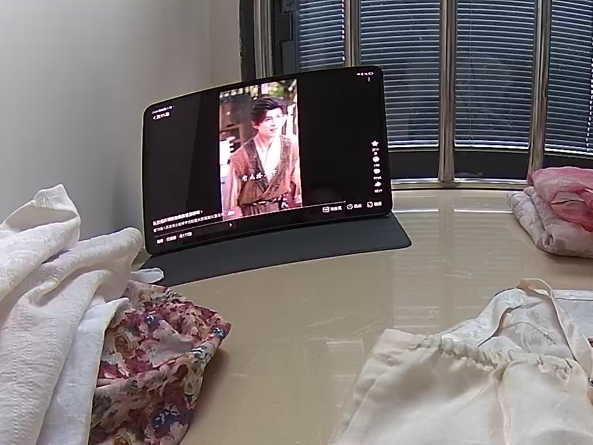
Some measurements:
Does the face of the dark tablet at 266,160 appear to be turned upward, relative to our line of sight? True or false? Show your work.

Normal (right, down, forward): x=-0.10, y=-0.13, z=-0.99
Result: True

